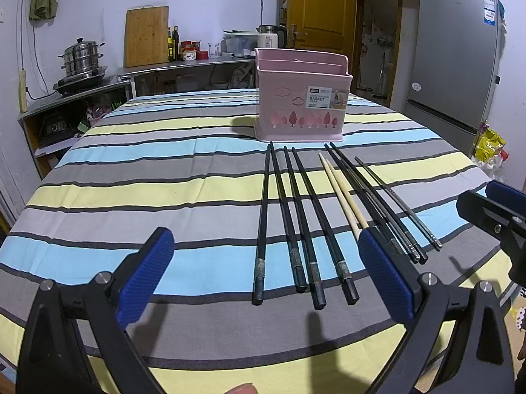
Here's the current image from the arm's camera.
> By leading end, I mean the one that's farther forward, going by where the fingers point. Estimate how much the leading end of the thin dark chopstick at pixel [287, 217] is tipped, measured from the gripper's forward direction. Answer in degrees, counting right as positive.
-4
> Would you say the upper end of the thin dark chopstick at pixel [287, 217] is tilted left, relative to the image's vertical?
yep
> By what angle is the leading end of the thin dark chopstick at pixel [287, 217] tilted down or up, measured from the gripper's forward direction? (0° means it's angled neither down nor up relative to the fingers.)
16 deg up
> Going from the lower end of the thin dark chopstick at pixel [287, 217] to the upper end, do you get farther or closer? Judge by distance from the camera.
farther
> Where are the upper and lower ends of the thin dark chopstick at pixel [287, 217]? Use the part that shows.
[270, 142] and [302, 292]
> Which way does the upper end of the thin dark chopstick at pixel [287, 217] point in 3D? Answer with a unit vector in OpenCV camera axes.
(-0.07, -0.64, 0.76)
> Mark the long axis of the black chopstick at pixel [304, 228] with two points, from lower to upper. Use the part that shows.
[321, 309] and [284, 146]
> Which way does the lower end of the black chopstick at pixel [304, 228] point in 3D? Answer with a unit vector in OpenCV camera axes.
(0.03, 0.64, -0.76)
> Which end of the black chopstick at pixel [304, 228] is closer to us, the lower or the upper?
lower
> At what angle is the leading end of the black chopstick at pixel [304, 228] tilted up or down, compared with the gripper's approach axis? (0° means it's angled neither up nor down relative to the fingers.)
16 deg up
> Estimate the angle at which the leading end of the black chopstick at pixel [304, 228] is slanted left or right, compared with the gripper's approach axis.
2 deg left
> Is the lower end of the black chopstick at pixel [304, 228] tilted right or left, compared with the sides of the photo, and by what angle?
13 deg right
